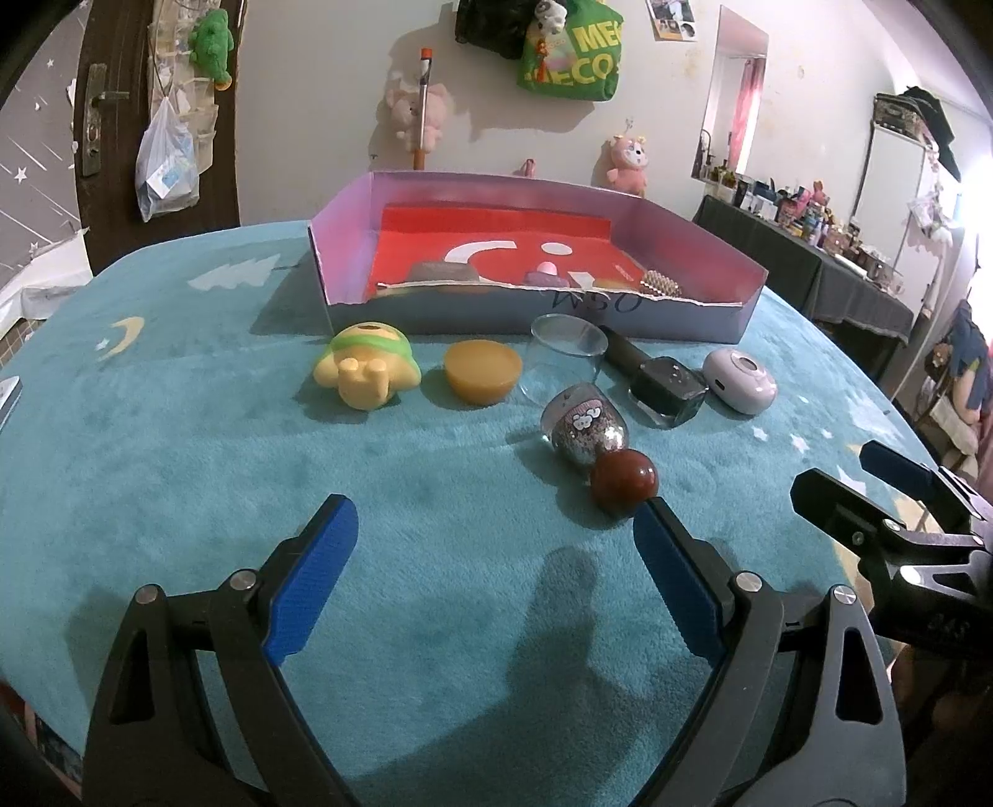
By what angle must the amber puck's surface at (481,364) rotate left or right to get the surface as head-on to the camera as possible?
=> turn it left by 9 deg
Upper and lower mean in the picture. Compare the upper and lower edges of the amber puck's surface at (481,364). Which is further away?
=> upper
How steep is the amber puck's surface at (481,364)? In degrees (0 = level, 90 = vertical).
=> 5 deg
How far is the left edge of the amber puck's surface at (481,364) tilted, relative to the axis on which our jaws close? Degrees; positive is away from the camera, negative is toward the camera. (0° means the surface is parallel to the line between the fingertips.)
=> -6
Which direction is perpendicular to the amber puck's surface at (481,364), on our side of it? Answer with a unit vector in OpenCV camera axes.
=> [0.13, -0.69, -0.71]
